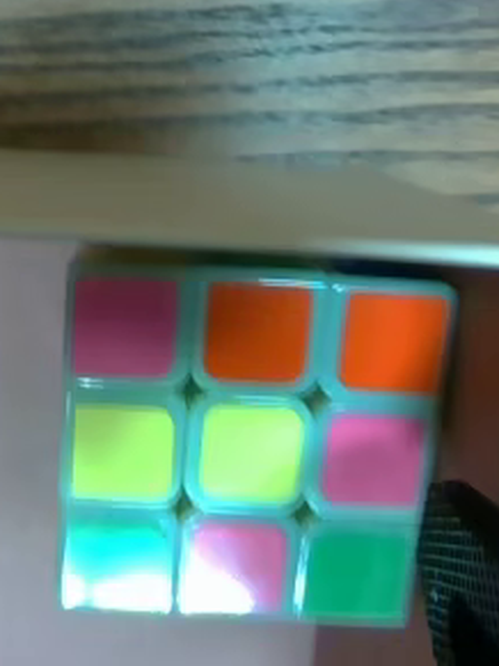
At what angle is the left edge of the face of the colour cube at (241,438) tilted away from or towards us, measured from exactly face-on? towards us by 5 degrees
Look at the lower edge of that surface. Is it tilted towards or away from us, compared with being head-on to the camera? away from us
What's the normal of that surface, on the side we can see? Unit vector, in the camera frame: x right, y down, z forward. x=0.09, y=0.32, z=-0.94
